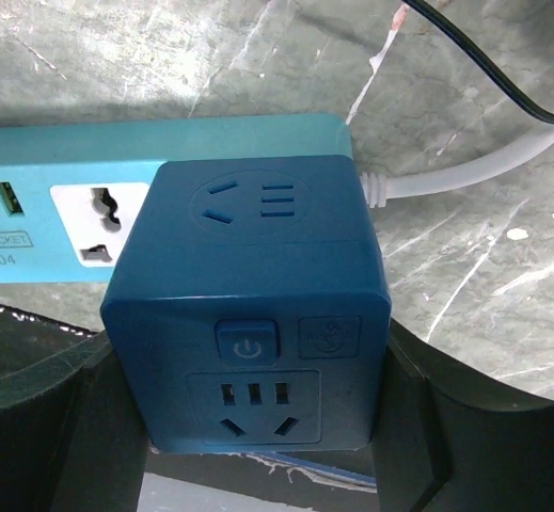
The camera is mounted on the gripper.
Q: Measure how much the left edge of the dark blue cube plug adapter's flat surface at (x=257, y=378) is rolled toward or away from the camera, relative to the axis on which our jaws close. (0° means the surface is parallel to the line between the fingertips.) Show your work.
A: Normal (right, down, forward): x=0.00, y=0.58, z=-0.81
Line between the fingertips: x=1.00, y=0.00, z=-0.02
Result: Toward by 1 degree.
